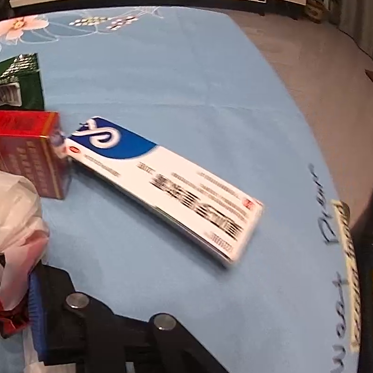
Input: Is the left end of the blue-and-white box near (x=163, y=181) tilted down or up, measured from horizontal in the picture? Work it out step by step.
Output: Ends: left (x=69, y=128); right (x=251, y=239)
Result: Up.
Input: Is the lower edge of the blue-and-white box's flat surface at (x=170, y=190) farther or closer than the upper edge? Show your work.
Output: Normal (right, down, forward): [0.14, -0.57, -0.81]
Result: Closer.
